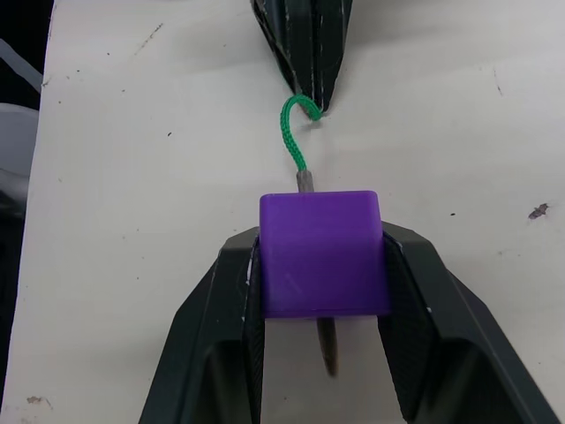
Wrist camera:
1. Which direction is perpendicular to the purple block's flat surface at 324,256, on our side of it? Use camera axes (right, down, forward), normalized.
x=-0.06, y=-0.34, z=-0.94
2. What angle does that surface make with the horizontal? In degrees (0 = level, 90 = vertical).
2°.
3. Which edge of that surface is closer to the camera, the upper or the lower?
Lower.
